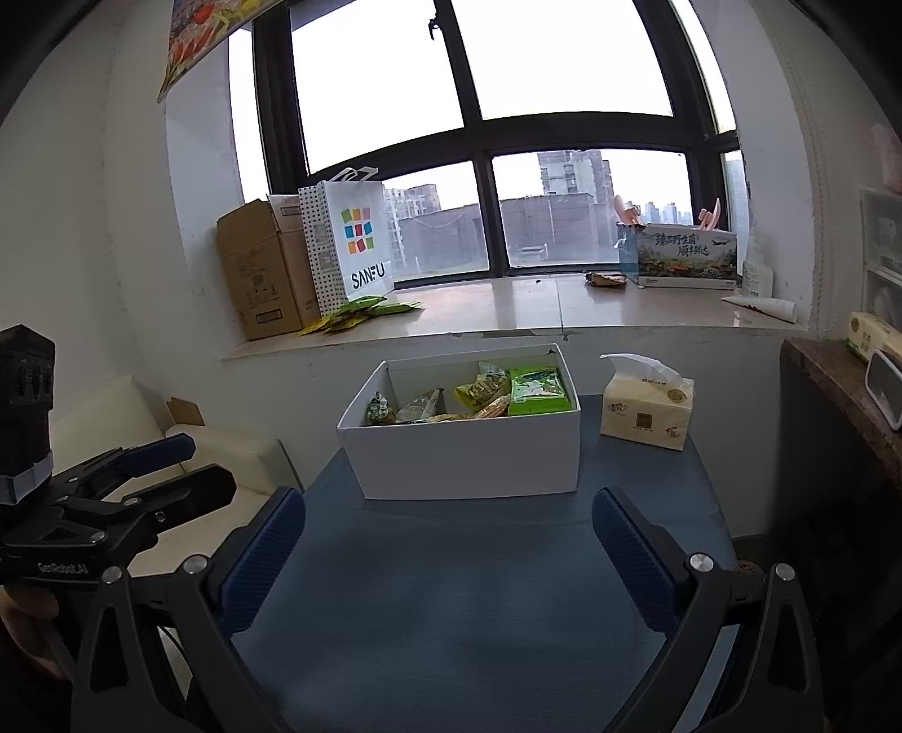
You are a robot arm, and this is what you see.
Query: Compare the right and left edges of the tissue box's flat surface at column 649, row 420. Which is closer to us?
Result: right
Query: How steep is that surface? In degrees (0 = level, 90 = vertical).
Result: 89 degrees
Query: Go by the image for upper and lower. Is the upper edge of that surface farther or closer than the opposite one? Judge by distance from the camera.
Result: closer
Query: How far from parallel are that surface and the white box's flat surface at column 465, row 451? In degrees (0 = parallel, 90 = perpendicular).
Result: 30 degrees
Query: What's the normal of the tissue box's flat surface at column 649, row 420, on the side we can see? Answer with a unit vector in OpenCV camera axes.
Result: x=-0.60, y=0.38, z=-0.70
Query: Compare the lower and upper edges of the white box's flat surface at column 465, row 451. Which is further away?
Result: lower
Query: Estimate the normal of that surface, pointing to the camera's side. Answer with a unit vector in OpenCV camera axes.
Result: x=-0.12, y=0.41, z=-0.91
